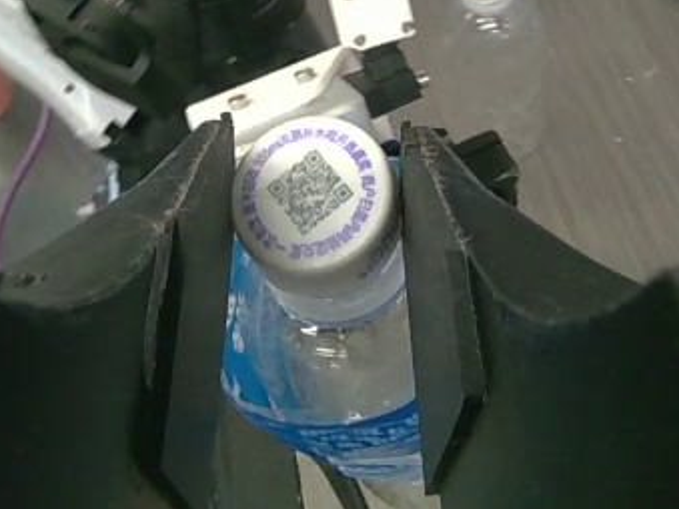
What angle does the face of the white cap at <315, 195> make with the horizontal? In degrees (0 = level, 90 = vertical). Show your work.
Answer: Normal (right, down, forward): (-0.13, -0.24, -0.96)
Up: (-0.22, -0.33, -0.92)
Result: 7°.
